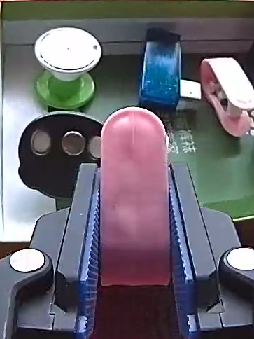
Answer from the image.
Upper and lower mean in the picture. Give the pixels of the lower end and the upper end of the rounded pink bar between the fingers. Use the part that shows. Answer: (138, 286) and (130, 107)
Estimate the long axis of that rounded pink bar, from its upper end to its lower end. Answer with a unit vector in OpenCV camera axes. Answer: [0.04, 0.97, -0.23]
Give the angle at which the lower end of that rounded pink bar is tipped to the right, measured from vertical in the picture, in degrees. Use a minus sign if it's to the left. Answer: 3
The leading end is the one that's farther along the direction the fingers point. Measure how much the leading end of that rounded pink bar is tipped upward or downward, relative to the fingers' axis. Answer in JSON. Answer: {"direction": "up", "degrees": 47}
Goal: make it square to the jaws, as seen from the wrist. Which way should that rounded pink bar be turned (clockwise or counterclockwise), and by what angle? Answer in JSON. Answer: {"turn": "CW", "degrees": 3}
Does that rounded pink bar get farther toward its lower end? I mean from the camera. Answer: Nope.
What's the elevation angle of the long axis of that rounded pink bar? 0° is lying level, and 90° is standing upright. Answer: 18°.
